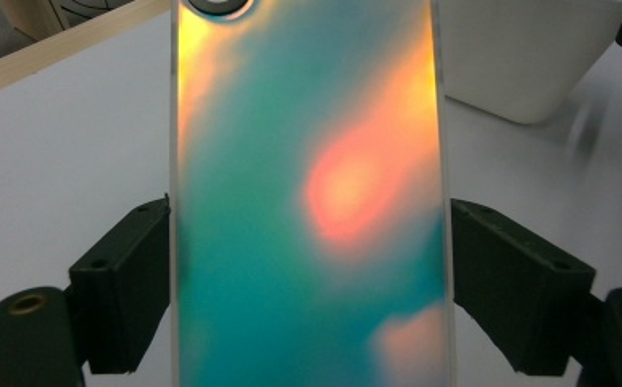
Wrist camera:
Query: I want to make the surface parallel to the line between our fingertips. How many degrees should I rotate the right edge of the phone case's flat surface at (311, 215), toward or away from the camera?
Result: Turn it 2° away from the camera.
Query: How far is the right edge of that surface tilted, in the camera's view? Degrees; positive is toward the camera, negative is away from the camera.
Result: -4
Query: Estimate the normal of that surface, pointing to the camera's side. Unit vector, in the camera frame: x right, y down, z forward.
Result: x=0.06, y=-0.01, z=-1.00
